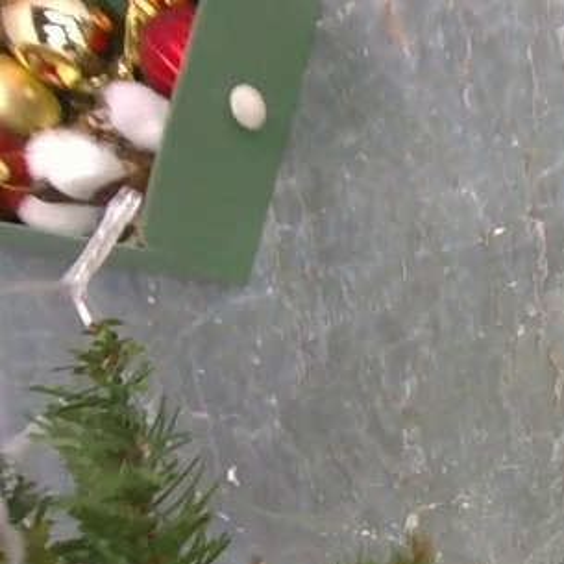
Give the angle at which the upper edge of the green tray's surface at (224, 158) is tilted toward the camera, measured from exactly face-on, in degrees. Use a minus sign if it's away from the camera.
4
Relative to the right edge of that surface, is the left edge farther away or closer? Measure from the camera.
Closer.
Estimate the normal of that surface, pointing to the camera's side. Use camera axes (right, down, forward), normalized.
x=0.77, y=0.10, z=-0.63
